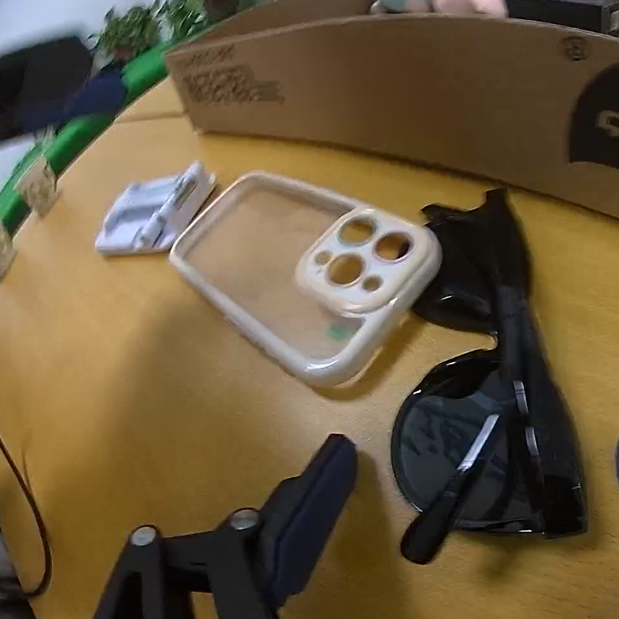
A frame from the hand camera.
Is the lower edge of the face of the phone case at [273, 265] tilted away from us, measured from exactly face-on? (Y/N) N
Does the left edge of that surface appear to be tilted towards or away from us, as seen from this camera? away from us
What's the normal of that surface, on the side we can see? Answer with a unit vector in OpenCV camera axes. x=-0.39, y=-0.55, z=-0.74
